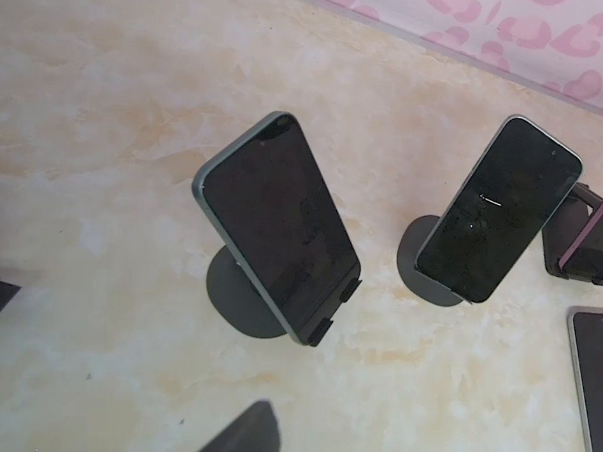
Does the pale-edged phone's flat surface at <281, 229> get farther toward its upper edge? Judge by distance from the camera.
Nope.

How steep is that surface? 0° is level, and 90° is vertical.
50 deg.

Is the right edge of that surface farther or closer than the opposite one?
Farther.

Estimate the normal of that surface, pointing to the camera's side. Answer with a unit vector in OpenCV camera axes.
[0.70, 0.22, -0.68]

